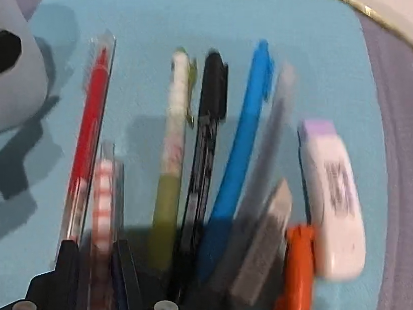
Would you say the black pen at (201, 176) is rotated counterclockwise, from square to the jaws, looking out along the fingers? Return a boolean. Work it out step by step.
Ends: upper (217, 51); lower (173, 300)
Axis, lower to upper (right, down, forward): (0.15, -0.89, 0.43)
Fingers: (-0.34, -0.22, 0.92)
Result: False

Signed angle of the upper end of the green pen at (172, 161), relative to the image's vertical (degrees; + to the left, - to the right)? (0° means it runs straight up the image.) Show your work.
Ends: upper (181, 49); lower (156, 272)
Result: -6

